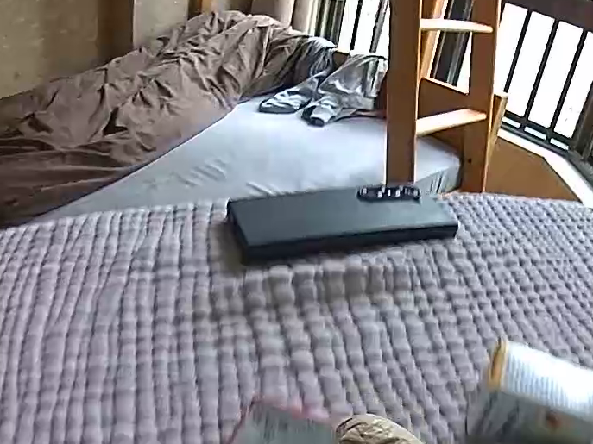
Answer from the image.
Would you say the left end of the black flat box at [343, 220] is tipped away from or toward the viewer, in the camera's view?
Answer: Toward
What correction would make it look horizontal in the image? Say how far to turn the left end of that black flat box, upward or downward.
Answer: Turn it 6° up
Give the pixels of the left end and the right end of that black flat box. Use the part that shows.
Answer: [228, 236] and [458, 211]
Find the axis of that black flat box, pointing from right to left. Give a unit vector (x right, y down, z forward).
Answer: [-0.95, 0.11, -0.30]
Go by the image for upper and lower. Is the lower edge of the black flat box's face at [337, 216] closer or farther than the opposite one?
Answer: Closer
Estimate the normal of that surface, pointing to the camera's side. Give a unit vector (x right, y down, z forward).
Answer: [0.05, -0.87, -0.50]
